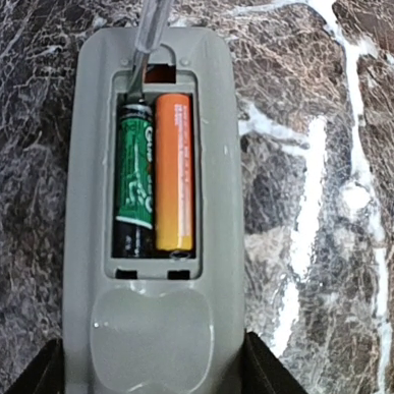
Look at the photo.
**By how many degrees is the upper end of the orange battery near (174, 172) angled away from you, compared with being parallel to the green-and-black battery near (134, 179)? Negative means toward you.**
0

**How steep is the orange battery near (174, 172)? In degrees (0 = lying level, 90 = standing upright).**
2 degrees

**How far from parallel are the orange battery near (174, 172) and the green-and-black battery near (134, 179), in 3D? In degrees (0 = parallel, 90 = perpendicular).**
1 degree

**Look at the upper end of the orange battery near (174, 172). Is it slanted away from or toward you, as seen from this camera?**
Away

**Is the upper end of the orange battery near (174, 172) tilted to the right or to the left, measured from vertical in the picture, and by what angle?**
1 degree left

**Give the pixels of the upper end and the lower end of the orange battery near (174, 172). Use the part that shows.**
(172, 94) and (174, 251)

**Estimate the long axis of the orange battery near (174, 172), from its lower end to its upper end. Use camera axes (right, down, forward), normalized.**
[-0.03, -0.98, 0.19]

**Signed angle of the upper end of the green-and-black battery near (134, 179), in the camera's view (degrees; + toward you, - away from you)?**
-15

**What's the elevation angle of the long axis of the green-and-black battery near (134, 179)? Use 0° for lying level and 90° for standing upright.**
2 degrees

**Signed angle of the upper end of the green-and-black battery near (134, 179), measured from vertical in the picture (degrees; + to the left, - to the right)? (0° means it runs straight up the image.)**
0

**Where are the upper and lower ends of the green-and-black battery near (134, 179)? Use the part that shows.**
(135, 101) and (134, 258)

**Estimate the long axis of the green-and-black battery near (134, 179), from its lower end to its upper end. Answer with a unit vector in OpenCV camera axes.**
[-0.04, -0.98, 0.19]

